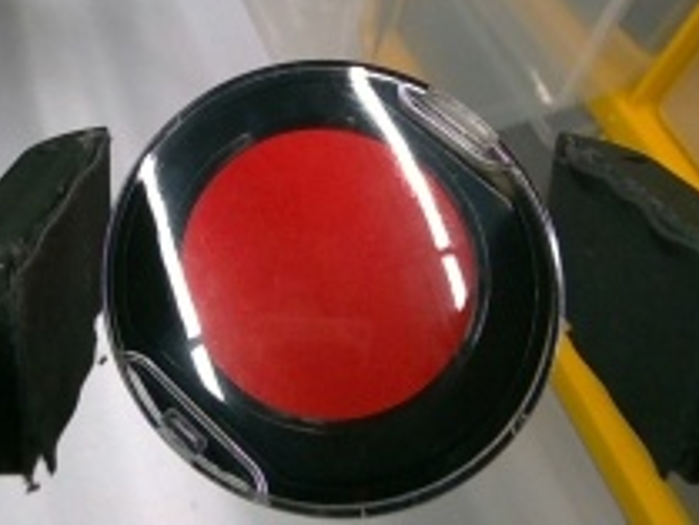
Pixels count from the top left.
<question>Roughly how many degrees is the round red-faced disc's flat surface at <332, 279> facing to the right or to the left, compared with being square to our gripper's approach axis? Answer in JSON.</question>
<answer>{"direction": "left", "degrees": 2}</answer>
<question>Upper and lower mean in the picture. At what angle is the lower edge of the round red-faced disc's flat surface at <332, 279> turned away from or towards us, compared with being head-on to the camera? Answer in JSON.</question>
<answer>{"direction": "towards", "degrees": 10}</answer>
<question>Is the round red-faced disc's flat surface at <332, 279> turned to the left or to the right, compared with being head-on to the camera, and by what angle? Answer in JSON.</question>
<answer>{"direction": "right", "degrees": 5}</answer>
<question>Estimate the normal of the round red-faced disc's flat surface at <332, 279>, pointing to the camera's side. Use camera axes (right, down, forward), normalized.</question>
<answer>[0.11, -0.19, -0.98]</answer>
